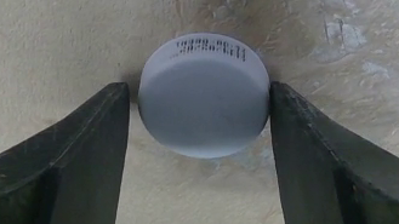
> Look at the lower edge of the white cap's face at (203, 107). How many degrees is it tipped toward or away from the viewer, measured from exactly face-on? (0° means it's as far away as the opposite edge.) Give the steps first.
Normal (right, down, forward): x=-0.04, y=0.49, z=-0.87
Result: Away by 29°
